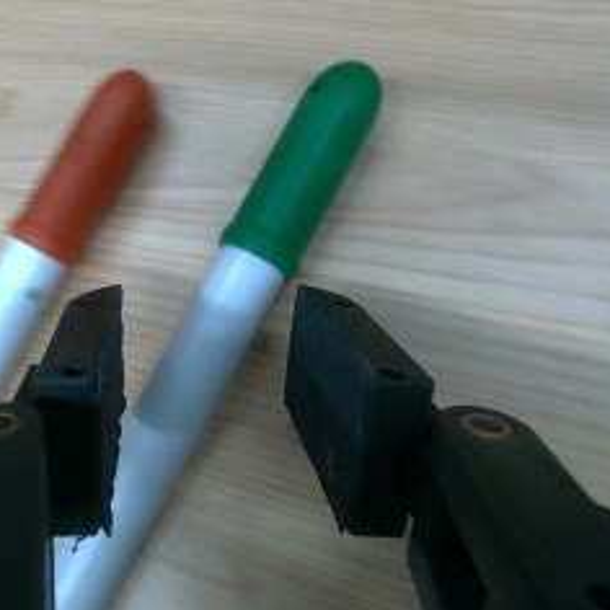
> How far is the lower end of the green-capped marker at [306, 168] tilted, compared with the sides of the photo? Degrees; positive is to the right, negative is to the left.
-29
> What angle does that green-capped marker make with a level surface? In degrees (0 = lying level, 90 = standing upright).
1 degree
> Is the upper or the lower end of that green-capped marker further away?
upper
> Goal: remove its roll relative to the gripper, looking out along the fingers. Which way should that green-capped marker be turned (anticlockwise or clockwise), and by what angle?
turn it anticlockwise by 31 degrees
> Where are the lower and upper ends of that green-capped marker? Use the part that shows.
[254, 261] and [364, 64]
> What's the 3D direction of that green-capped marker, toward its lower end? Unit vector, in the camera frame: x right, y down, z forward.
x=-0.47, y=0.87, z=-0.17
